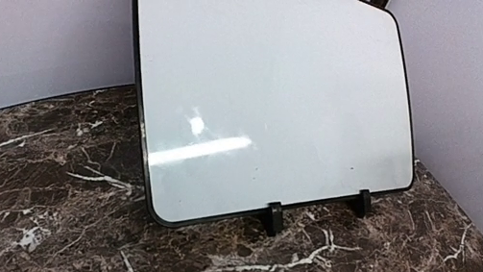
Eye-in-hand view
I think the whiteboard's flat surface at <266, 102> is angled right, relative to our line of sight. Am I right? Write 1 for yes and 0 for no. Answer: 1
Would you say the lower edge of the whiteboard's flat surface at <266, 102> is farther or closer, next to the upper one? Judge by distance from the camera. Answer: closer
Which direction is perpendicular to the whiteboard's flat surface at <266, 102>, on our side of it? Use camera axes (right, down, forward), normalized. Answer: [0.46, -0.11, -0.88]
